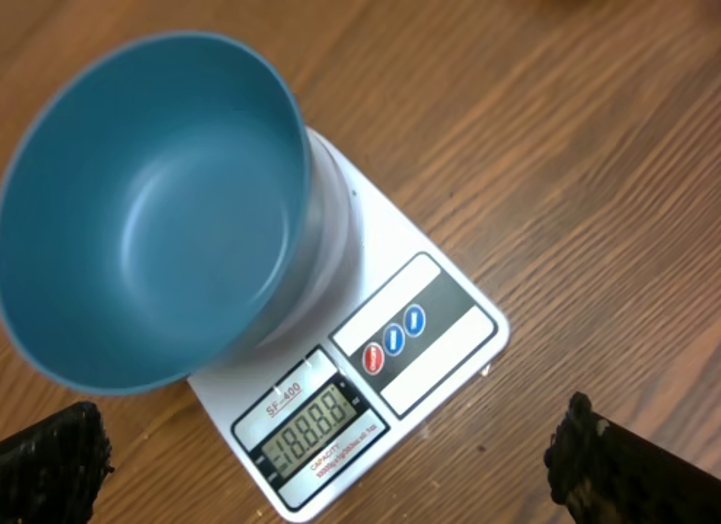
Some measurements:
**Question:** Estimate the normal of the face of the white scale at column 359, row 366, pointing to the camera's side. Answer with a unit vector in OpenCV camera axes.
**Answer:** [-0.20, -0.18, -0.96]

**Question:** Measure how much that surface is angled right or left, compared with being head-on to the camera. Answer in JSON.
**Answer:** {"direction": "left", "degrees": 11}

